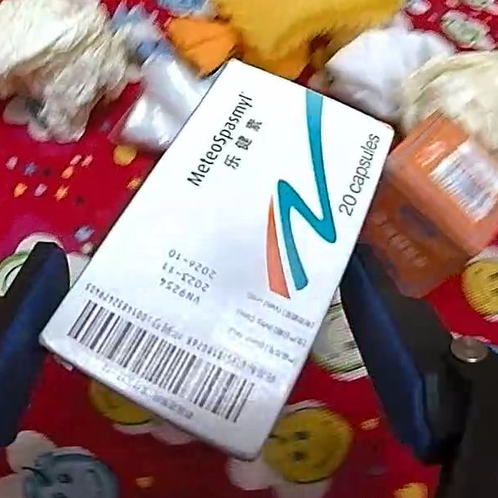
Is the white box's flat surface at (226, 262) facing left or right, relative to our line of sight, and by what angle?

Right by 5°

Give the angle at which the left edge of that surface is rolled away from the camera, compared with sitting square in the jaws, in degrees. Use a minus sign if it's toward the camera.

-3

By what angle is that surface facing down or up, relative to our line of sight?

Up by 21°

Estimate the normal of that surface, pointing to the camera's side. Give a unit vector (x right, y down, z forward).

[0.13, -0.37, -0.92]

